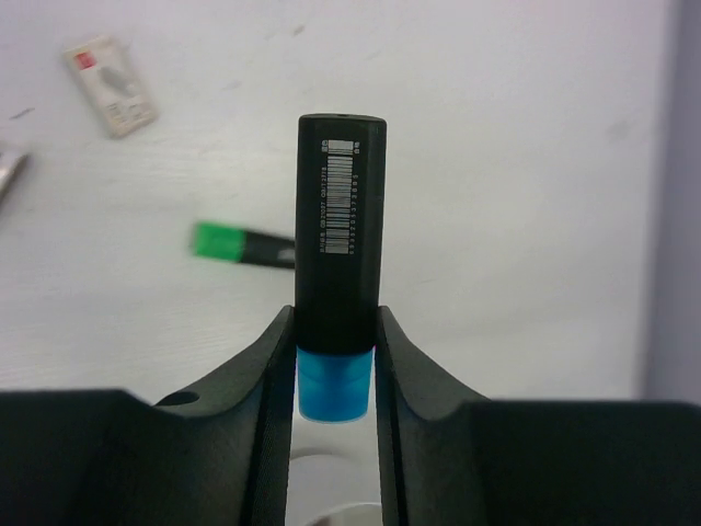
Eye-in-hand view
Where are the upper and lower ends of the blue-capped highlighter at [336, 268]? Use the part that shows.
[342, 115] and [331, 422]
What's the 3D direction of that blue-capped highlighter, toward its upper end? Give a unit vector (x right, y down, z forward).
[0.05, -0.94, -0.35]
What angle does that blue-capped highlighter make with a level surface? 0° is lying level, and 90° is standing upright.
13°
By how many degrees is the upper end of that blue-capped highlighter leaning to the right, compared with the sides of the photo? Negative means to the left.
2
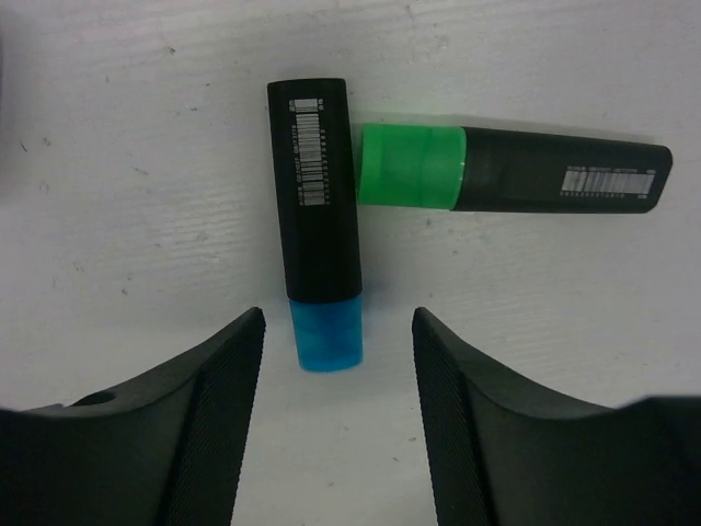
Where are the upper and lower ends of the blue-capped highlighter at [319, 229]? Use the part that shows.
[303, 79] and [335, 370]
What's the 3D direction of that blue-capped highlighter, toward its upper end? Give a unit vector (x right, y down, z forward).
[-0.08, -0.92, -0.39]
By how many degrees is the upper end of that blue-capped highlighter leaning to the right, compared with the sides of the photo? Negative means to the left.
-6
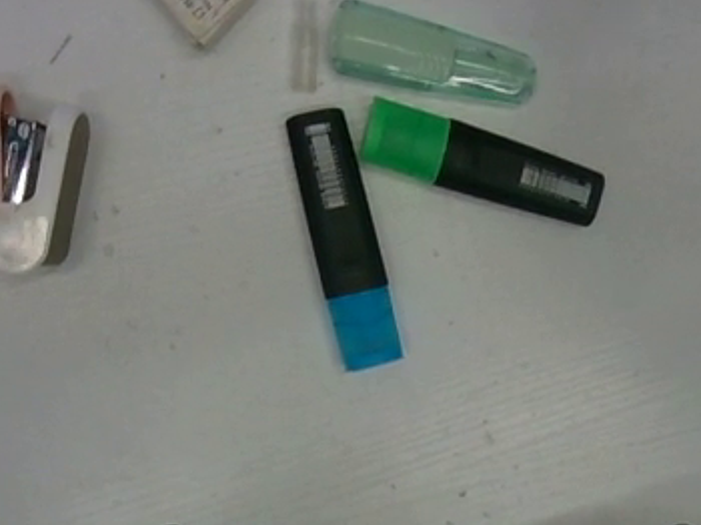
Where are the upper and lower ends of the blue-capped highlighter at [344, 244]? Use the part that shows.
[313, 111] and [373, 367]
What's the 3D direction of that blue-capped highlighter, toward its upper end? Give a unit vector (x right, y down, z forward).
[-0.22, -0.98, 0.00]
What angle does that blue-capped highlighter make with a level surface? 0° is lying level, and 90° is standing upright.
2°
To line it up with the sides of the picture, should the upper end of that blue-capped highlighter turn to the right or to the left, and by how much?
Turn it 13° to the right
